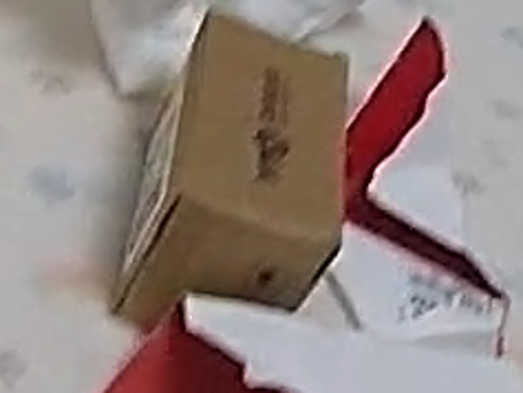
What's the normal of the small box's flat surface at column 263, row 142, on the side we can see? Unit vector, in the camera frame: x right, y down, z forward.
x=0.37, y=-0.64, z=-0.67
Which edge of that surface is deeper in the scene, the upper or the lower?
Upper
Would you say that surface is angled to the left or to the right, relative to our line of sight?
Right
